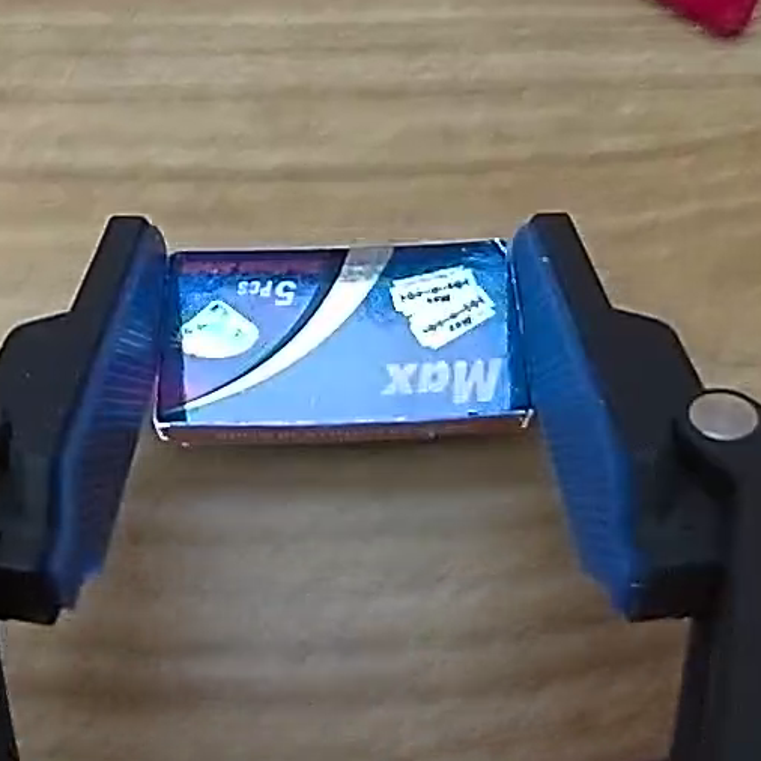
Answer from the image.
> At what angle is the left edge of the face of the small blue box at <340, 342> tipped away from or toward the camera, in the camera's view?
0 deg
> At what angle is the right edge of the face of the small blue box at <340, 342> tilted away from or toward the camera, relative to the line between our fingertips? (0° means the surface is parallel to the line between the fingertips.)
0 deg
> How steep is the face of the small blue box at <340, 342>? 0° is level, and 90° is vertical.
11 deg
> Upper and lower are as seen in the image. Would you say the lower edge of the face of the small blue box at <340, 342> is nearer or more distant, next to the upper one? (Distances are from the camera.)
Nearer
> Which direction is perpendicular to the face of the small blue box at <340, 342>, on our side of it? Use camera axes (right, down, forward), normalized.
[0.04, -0.23, -0.97]
